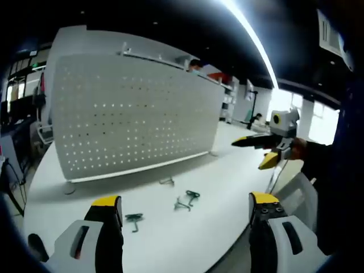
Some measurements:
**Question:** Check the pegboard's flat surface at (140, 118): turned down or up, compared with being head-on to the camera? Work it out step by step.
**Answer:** Normal (right, down, forward): x=0.64, y=0.32, z=-0.70
Result: down

